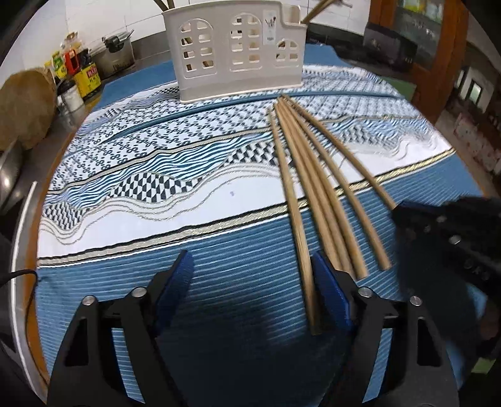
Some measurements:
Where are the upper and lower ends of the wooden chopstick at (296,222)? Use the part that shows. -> (268,110) and (315,334)
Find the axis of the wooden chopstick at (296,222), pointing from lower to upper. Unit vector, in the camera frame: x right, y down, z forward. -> [-0.07, -0.84, 0.54]
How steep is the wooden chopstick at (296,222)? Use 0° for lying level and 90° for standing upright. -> 1 degree.
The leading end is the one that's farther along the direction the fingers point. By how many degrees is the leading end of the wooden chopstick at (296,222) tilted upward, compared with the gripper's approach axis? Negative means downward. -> 42
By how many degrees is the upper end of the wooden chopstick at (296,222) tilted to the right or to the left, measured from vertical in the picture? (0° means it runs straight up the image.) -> To the left by 12 degrees.
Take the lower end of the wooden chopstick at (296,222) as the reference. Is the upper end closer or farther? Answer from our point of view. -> Farther.
